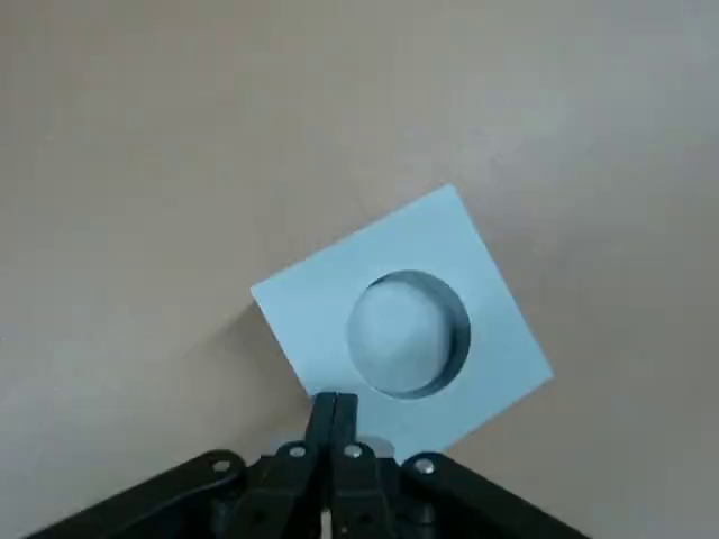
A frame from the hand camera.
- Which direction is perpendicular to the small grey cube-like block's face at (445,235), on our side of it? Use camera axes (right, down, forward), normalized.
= x=0.18, y=-0.09, z=-0.98
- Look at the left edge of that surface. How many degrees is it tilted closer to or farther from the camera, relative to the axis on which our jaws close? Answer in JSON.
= {"direction": "closer", "degrees": 11}
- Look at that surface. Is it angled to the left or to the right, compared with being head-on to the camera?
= Right.
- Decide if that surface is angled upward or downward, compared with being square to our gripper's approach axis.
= Up.
